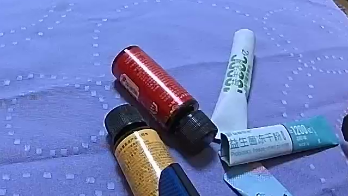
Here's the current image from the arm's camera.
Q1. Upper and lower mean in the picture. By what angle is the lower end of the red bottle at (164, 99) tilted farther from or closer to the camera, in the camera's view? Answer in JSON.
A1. {"direction": "closer", "degrees": 21}

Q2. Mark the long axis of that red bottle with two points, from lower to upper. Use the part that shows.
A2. (207, 145) and (120, 53)

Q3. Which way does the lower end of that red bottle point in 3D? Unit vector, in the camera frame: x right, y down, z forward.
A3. [0.66, 0.67, -0.33]

